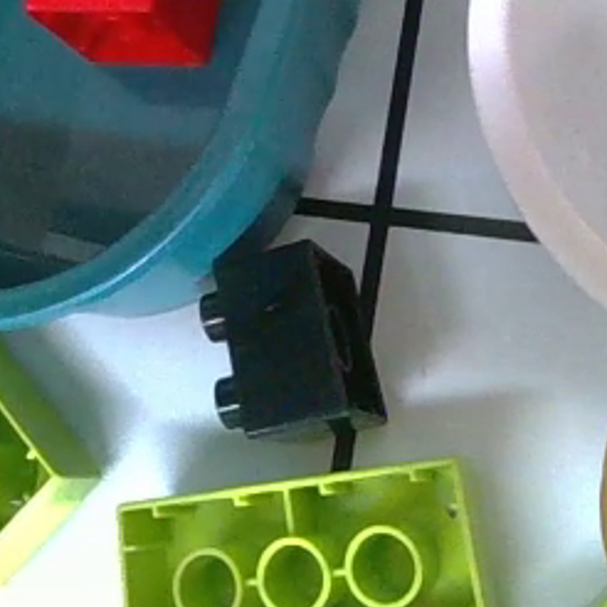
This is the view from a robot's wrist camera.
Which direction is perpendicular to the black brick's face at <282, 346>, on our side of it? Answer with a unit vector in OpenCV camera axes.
(-0.33, -0.15, -0.93)
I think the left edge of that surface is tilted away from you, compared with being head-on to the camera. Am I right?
yep
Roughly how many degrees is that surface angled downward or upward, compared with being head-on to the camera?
up by 7°
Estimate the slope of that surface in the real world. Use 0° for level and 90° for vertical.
2°
